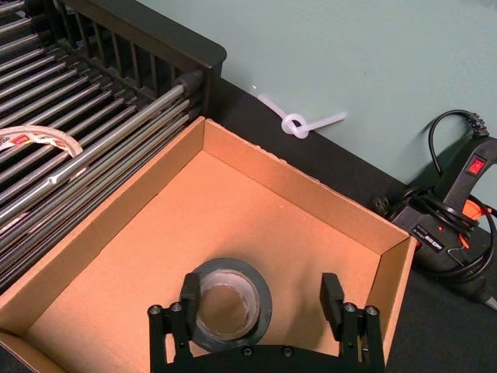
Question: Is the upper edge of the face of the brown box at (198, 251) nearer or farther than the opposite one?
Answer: Farther.

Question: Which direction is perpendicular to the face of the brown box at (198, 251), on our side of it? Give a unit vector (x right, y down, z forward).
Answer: [0.16, -0.57, -0.81]

